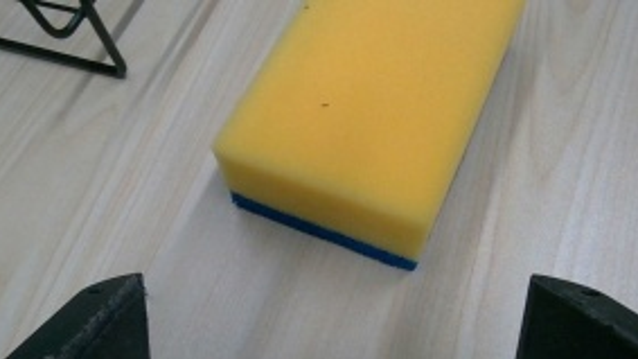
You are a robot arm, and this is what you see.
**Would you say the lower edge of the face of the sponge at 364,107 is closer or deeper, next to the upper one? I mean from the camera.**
Closer

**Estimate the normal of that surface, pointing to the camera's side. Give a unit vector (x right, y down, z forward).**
(-0.03, -0.54, -0.84)

